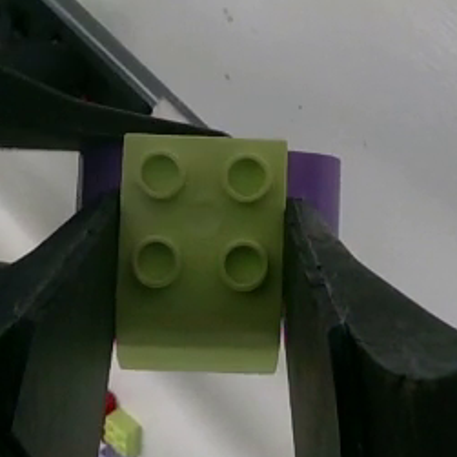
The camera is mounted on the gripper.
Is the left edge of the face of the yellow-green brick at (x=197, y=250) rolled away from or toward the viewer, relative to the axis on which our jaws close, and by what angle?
0 deg
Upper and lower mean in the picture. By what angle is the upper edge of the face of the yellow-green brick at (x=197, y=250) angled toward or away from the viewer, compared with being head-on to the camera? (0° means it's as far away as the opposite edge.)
3 deg toward
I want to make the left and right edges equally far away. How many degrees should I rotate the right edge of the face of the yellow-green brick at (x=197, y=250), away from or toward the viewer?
Turn it 3 deg away from the viewer
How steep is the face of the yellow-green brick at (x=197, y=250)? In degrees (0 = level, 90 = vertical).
54 deg
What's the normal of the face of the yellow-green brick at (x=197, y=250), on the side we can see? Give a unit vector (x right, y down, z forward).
[-0.01, 0.02, -1.00]
